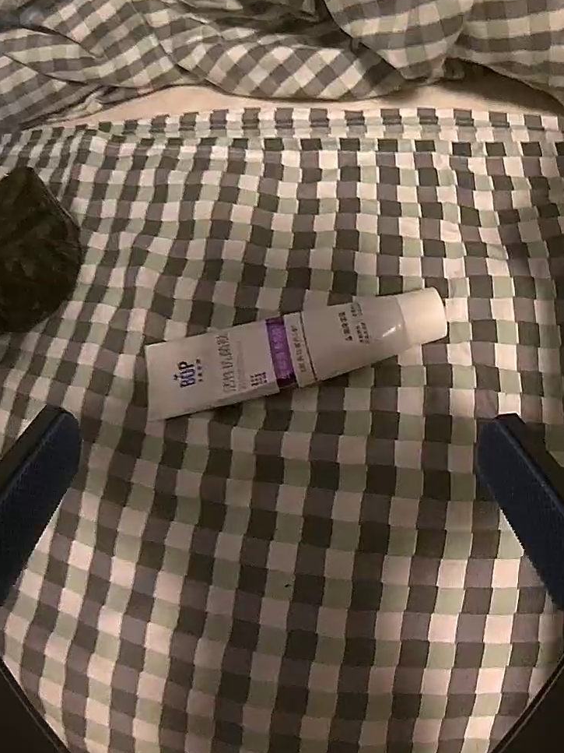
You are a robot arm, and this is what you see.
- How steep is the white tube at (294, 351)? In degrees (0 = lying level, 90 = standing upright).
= 8°
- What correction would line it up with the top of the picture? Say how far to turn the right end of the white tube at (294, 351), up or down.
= turn it down by 15°
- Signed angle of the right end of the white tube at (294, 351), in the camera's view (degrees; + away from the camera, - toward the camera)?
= -10
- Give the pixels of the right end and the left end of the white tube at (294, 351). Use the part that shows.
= (445, 308) and (141, 388)
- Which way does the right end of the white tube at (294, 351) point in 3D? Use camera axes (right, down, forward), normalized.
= x=0.95, y=-0.24, z=-0.19
